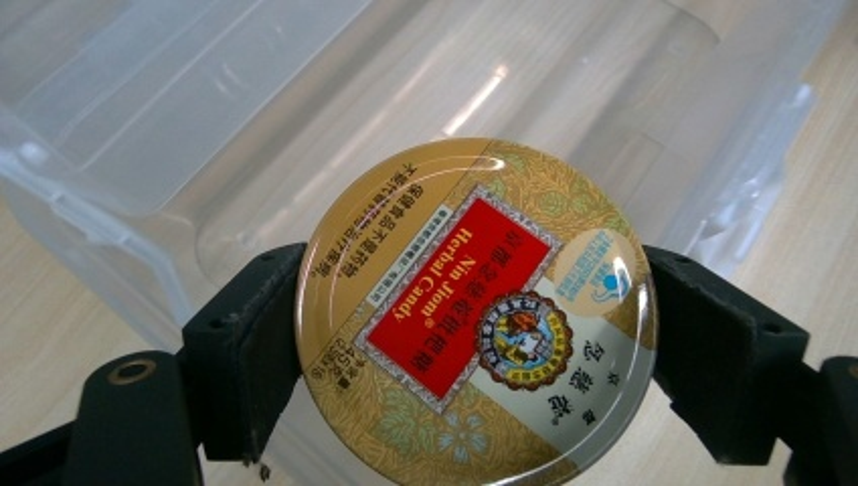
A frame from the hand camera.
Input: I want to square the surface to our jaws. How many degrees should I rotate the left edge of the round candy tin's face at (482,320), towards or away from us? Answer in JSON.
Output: {"turn": "none", "degrees": 0}
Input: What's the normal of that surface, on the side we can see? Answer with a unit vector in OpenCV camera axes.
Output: [0.00, -0.18, -0.98]
